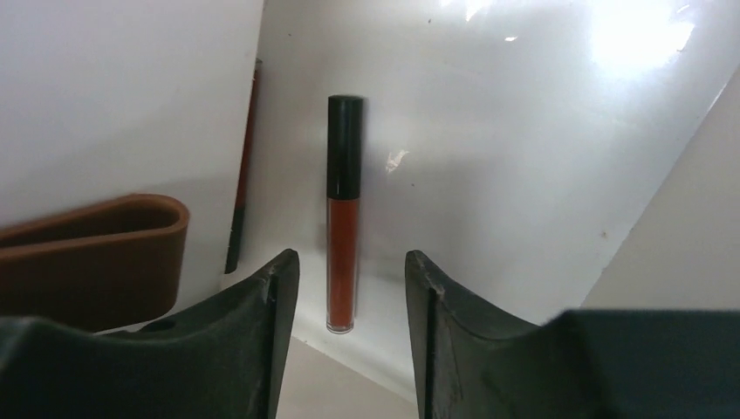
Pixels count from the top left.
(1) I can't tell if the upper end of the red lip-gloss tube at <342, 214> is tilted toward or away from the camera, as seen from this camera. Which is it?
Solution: Toward the camera.
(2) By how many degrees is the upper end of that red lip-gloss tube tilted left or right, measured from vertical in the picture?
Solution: 0 degrees.
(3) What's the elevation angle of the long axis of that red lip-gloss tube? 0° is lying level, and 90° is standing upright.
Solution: 1 degree.
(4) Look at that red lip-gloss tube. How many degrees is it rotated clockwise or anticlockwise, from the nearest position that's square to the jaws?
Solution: Clockwise by 2 degrees.
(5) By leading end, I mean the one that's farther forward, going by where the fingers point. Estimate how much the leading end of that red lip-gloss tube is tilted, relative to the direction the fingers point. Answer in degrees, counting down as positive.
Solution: -63
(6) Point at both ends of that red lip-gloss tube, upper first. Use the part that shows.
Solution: <343, 95> and <342, 333>
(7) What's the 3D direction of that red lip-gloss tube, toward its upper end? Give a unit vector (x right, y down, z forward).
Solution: x=0.03, y=-0.93, z=-0.38
